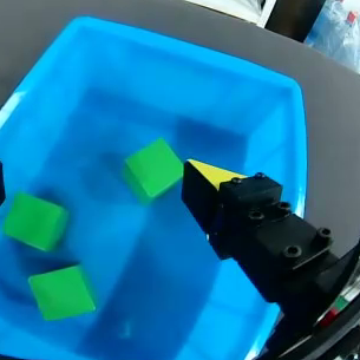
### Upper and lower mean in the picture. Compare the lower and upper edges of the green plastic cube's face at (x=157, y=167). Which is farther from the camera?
upper

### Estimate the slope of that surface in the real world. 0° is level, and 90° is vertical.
7°

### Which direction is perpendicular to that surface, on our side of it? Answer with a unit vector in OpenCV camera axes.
[0.21, -0.16, -0.97]

